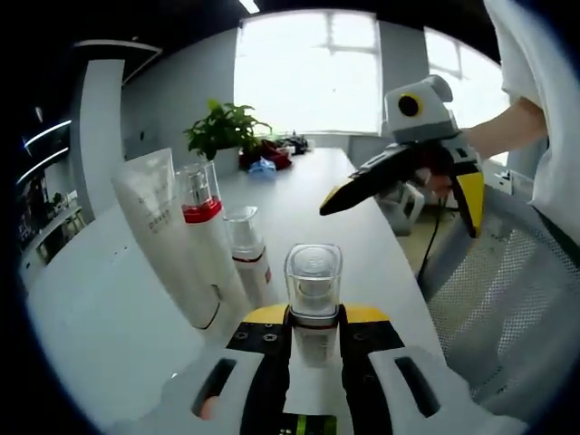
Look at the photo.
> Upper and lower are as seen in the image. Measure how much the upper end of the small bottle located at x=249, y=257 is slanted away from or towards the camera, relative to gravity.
7 degrees away from the camera.
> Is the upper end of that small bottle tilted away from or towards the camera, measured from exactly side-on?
Towards the camera.
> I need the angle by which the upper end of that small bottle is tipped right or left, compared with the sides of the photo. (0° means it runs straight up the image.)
15 degrees left.
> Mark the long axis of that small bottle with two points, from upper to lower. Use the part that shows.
x=237, y=206 and x=264, y=306
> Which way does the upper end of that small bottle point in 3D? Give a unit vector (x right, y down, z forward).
x=-0.12, y=-0.93, z=-0.35
